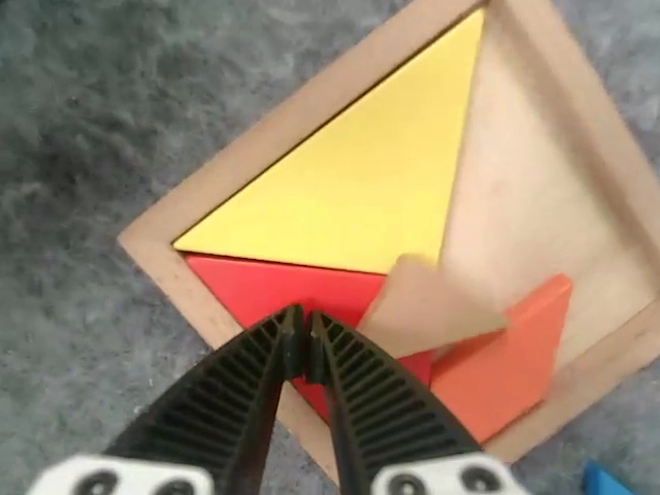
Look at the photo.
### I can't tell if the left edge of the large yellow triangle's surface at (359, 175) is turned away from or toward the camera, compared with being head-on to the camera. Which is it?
toward the camera

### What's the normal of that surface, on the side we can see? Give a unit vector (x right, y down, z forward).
x=0.09, y=0.17, z=-0.98

